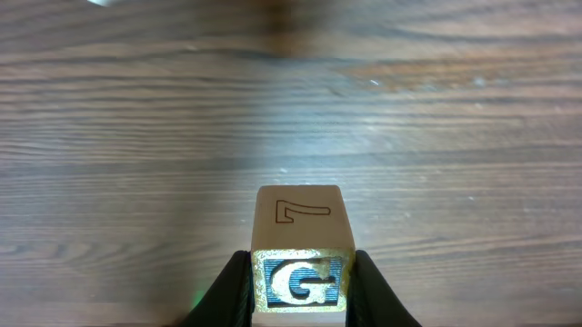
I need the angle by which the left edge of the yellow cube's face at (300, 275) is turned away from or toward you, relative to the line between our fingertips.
0 deg
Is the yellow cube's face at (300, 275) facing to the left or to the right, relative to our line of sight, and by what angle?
To the right by 2 deg
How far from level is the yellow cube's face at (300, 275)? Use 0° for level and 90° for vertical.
12 deg
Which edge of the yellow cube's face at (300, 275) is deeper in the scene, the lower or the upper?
The lower edge
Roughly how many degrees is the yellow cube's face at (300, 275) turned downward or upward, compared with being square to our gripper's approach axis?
Downward by 5 deg
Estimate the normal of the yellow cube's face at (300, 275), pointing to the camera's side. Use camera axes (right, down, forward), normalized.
x=-0.01, y=0.51, z=-0.86
